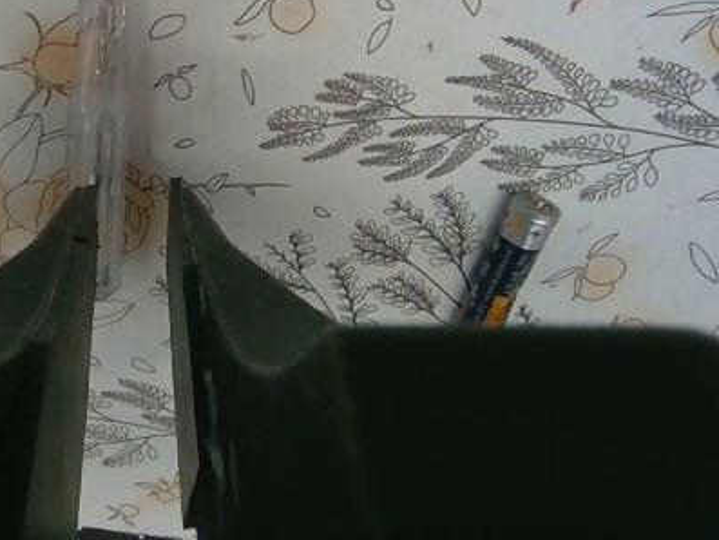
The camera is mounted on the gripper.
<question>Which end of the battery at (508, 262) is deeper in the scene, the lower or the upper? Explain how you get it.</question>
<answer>Ends: upper (542, 195); lower (474, 328)
Axis, lower to upper (right, down, forward): [0.33, -0.79, -0.52]
Result: lower</answer>
